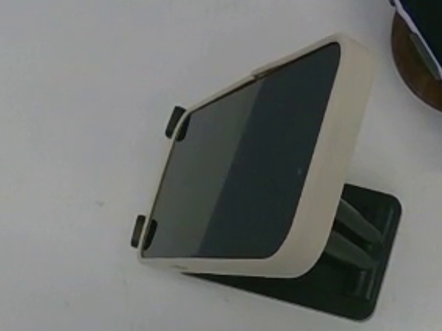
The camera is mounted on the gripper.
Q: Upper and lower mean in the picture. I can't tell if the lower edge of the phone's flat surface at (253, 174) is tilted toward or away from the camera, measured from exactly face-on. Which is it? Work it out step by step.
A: Normal (right, down, forward): x=-0.88, y=-0.37, z=-0.30
Result: Toward the camera
